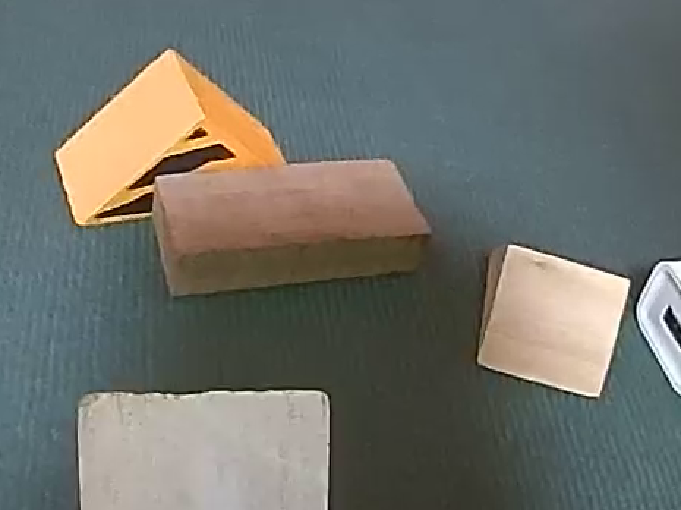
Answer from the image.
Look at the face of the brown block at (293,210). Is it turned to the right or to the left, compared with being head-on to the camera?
Right.
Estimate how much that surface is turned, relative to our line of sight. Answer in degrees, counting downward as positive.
-44
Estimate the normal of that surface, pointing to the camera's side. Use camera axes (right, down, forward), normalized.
(0.20, -0.65, -0.73)
